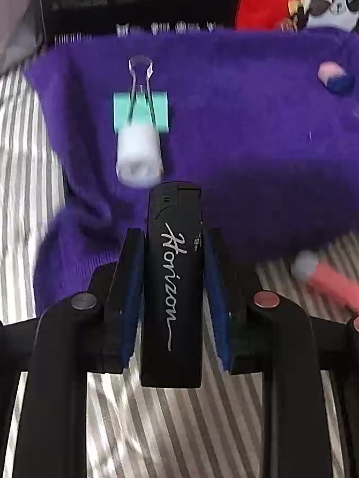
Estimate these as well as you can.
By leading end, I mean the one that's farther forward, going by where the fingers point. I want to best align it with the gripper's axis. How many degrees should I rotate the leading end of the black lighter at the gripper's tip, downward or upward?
turn it 41 degrees down

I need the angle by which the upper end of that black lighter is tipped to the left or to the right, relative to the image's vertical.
2 degrees right

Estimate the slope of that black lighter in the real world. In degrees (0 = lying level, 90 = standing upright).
6 degrees

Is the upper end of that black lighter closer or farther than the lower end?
farther

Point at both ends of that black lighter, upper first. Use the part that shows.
(x=177, y=181) and (x=169, y=387)

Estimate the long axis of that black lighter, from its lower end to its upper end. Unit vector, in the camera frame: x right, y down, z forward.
[0.03, -0.95, 0.32]

